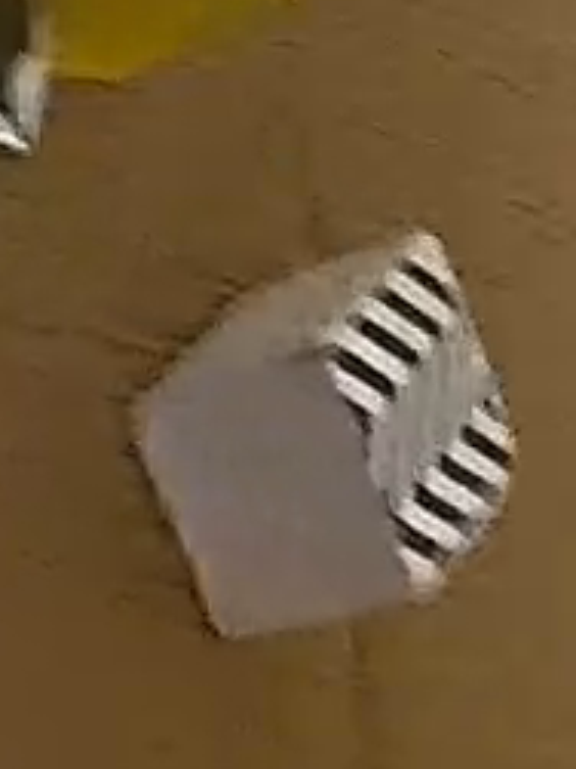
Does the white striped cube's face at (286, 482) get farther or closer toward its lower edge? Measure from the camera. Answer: Farther.
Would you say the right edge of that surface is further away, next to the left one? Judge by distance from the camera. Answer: Nope.
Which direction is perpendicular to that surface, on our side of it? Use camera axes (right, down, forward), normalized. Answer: (-0.46, 0.38, -0.80)
